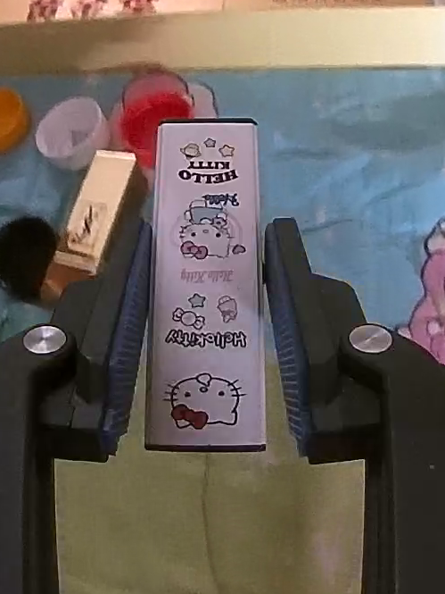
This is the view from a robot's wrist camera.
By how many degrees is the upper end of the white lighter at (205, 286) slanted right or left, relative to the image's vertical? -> 0 degrees
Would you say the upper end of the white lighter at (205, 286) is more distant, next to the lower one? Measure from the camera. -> yes
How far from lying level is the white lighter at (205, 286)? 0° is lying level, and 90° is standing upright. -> 8 degrees
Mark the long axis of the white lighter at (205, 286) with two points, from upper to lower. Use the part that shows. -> (204, 120) and (206, 450)
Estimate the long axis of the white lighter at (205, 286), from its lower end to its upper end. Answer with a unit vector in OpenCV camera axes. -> [-0.02, -0.98, 0.21]
